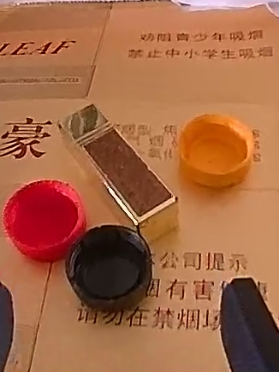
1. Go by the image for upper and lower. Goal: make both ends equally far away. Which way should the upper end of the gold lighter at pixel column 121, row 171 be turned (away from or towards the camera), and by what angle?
Turn it towards the camera by 34 degrees
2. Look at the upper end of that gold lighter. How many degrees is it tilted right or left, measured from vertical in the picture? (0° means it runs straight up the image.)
Left by 39 degrees
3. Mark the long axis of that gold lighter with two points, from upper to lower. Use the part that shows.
column 72, row 111 and column 170, row 231
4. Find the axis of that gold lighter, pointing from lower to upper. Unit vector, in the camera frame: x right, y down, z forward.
[-0.55, -0.66, 0.51]
